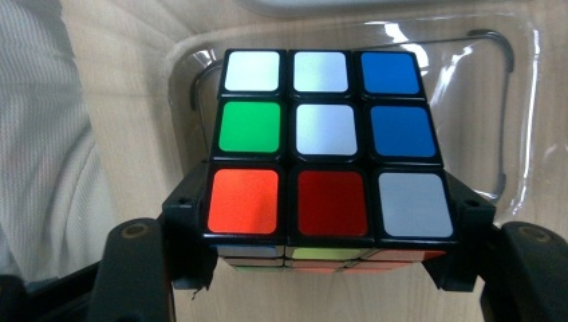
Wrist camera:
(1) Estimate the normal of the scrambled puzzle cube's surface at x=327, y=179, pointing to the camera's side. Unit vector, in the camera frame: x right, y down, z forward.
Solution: [0.00, -0.43, -0.91]
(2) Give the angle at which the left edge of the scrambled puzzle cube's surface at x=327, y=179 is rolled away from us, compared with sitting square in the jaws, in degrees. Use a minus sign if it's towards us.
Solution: 1
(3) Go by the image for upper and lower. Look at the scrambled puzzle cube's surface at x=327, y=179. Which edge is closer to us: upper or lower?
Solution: lower
